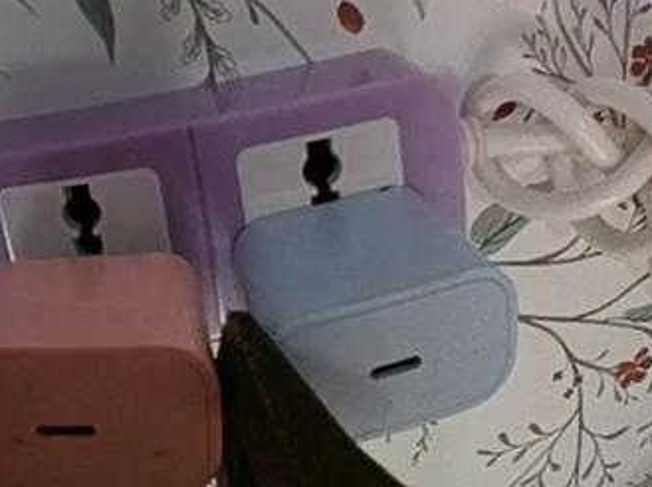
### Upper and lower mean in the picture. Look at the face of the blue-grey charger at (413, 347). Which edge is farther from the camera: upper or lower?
Lower.

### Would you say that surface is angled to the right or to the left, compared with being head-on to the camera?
Right.

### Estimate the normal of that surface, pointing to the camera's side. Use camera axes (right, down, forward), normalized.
x=0.21, y=0.42, z=-0.88

